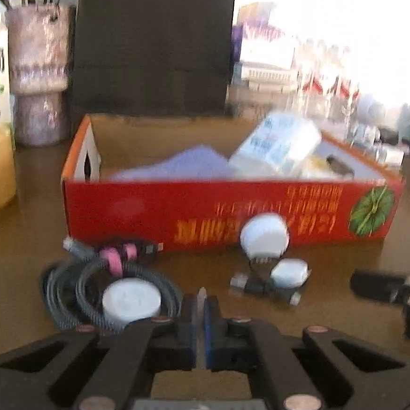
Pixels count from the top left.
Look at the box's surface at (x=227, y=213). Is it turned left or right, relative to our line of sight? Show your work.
Normal (right, down, forward): [0.22, 0.49, -0.84]
Result: right
